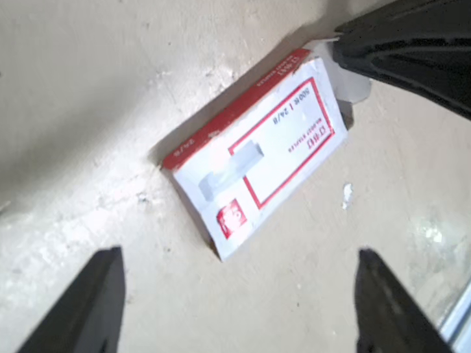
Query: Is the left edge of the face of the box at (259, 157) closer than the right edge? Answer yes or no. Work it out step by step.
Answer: Normal (right, down, forward): (0.49, 0.30, -0.82)
Result: yes
